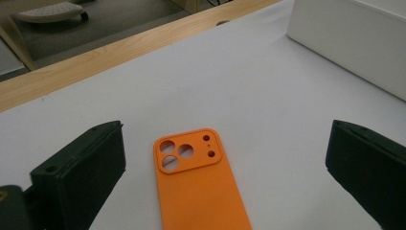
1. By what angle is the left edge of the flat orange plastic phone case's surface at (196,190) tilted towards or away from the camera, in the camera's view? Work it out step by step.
Normal (right, down, forward): (0.02, -0.58, -0.81)
Result: 0 degrees
